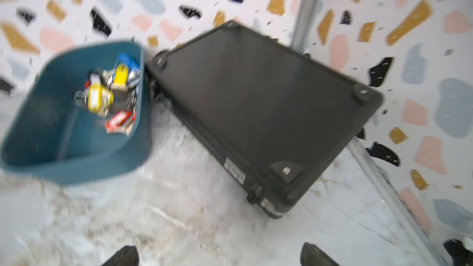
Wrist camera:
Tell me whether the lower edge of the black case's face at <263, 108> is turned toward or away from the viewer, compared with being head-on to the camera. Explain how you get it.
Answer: Normal (right, down, forward): (0.02, -0.62, -0.79)
Result: toward
